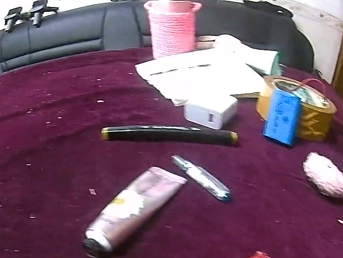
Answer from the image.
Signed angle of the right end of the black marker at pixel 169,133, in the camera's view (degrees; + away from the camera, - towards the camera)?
-2
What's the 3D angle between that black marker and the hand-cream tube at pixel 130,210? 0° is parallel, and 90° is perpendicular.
61°
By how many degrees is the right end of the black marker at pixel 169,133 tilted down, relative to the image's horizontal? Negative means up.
2
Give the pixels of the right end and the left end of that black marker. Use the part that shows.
238,140 and 101,134
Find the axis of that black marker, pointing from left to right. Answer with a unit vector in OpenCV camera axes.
(1.00, 0.02, -0.03)
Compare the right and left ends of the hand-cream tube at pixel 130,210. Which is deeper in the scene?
right
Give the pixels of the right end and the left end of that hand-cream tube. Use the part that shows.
177,168 and 85,253
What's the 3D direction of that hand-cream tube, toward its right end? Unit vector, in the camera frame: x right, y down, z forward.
(0.52, -0.35, 0.78)
